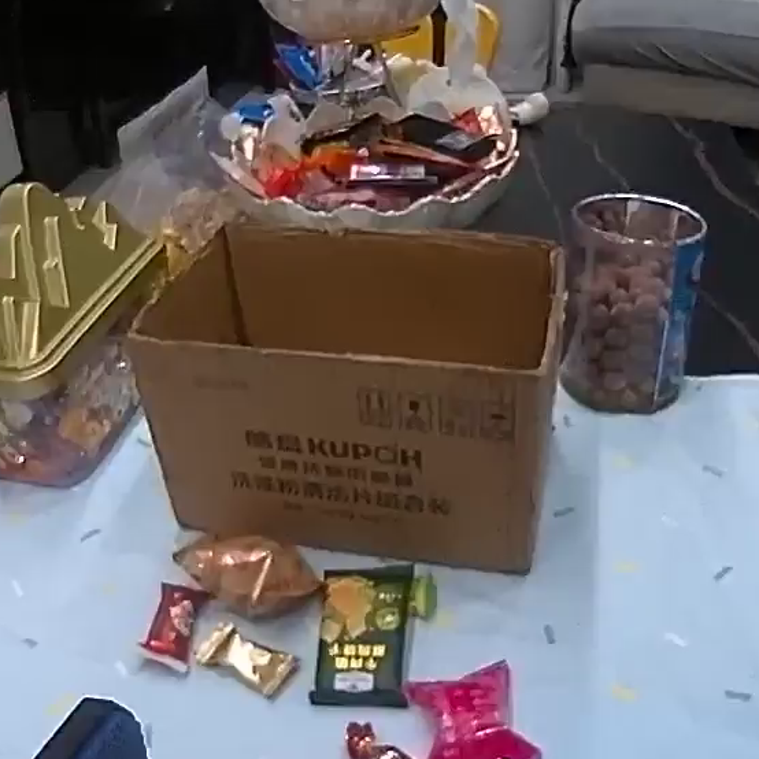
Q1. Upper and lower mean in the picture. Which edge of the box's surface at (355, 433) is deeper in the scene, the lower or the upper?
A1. Lower

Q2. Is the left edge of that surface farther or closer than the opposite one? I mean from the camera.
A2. Farther

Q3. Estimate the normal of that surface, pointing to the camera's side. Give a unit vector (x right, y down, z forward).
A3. (-0.25, 0.59, -0.77)

